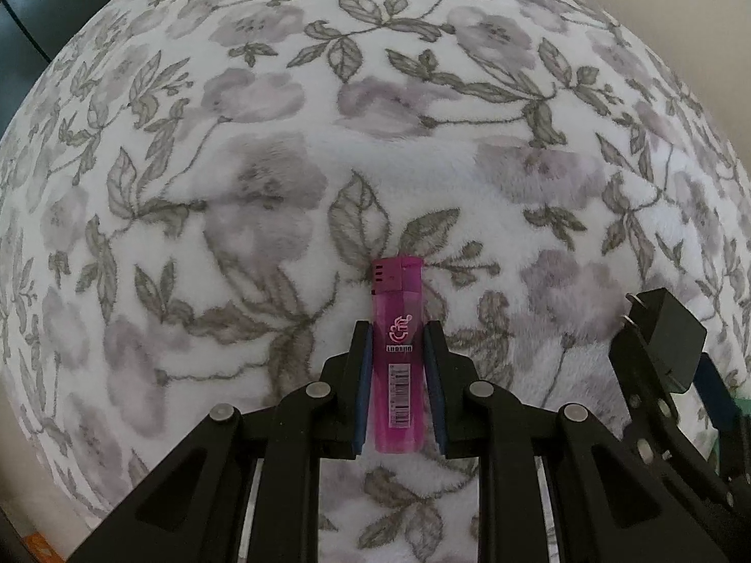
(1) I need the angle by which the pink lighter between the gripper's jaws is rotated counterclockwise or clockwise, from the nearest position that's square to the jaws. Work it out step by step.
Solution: Ends: upper (x=394, y=256); lower (x=401, y=452)
Axis, lower to upper (right, down, forward): x=-0.02, y=-0.98, z=0.20
Fingers: x=0.05, y=-0.36, z=0.93
Result: 3 deg CCW
